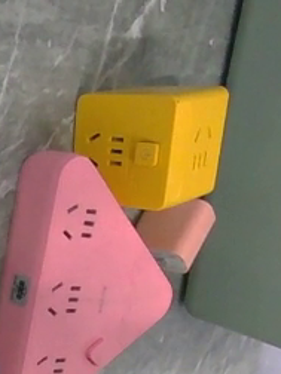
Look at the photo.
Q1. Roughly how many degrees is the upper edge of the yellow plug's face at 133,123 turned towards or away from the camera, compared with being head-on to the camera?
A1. towards the camera by 4°

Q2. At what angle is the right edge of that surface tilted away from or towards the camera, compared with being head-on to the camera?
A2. towards the camera by 29°

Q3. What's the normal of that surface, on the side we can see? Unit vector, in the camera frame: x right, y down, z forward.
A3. x=-0.48, y=0.12, z=-0.87

